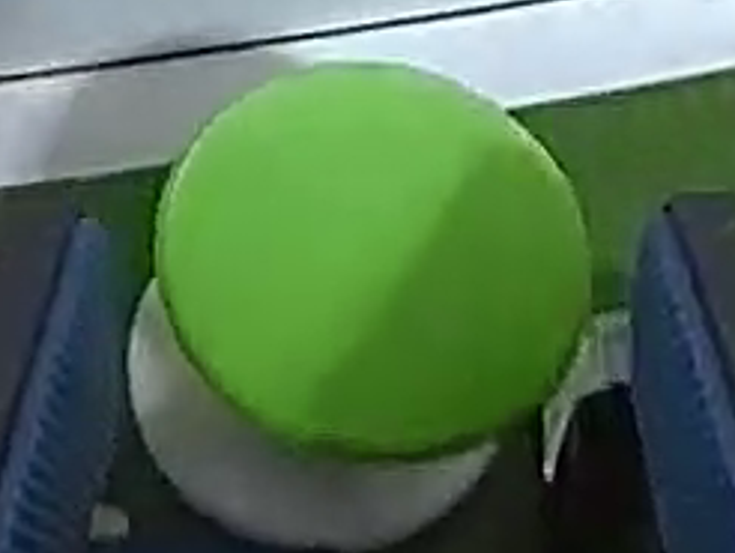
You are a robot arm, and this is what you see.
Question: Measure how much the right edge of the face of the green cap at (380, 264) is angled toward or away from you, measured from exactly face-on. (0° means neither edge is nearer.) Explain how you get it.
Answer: Normal (right, down, forward): x=0.15, y=-0.34, z=-0.93
Result: 9 degrees away from me.

